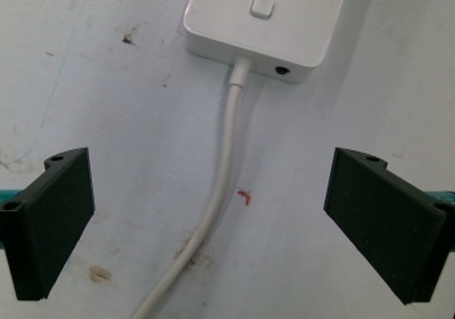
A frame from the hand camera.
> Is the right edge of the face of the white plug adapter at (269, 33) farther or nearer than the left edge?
Farther.
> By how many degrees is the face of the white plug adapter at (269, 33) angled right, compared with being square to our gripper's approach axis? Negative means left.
-5
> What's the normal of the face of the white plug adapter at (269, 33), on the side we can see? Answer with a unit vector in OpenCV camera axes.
[0.07, -0.06, -1.00]
